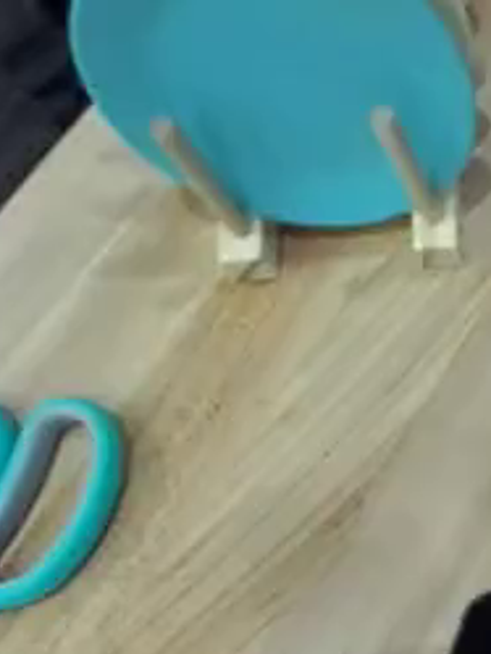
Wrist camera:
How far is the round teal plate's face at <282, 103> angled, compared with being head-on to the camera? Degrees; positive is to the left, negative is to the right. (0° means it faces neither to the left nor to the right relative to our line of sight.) 10
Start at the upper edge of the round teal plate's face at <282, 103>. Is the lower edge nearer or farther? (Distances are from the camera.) farther
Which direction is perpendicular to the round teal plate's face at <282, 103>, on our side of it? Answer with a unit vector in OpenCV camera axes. (-0.12, 0.81, -0.58)
